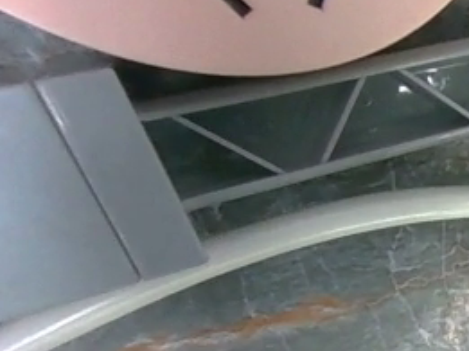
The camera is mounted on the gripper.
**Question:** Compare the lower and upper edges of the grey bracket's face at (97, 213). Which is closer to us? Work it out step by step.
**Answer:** Normal (right, down, forward): x=0.06, y=0.12, z=-0.99
Result: upper

